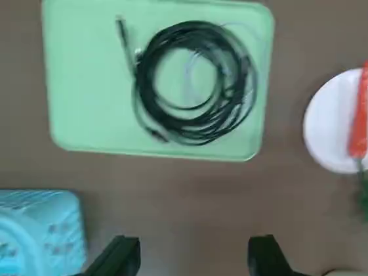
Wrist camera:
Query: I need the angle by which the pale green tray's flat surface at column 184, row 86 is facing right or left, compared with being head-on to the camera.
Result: 6 deg left.
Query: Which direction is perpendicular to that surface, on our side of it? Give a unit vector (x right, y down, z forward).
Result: [-0.11, 0.14, -0.98]
